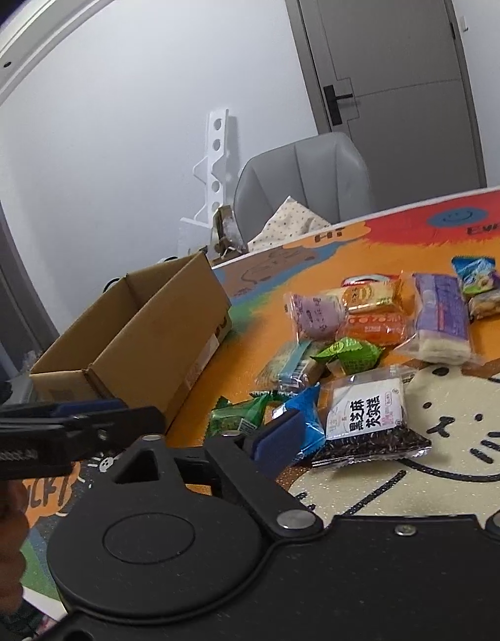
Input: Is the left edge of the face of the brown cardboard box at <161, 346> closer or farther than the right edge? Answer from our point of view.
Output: closer
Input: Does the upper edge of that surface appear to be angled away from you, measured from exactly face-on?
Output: yes
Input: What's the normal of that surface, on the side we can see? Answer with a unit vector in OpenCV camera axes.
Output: (0.78, -0.21, -0.59)
